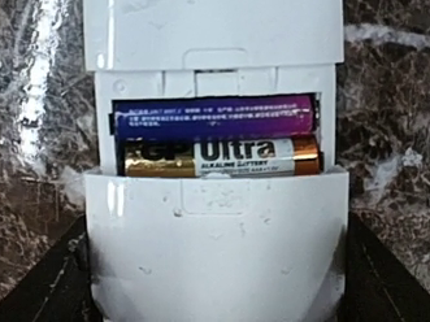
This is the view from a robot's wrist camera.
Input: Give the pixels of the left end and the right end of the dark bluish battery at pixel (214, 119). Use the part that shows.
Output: (114, 123) and (314, 111)
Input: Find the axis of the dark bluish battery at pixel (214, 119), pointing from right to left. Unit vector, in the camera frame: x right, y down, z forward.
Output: [-1.00, 0.06, -0.01]
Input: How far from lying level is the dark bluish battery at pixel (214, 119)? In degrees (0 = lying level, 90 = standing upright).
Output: 1°
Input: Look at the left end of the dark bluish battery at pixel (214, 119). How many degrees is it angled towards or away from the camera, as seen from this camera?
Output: towards the camera by 1°
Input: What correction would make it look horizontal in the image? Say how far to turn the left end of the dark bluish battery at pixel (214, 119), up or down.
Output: turn it up by 3°
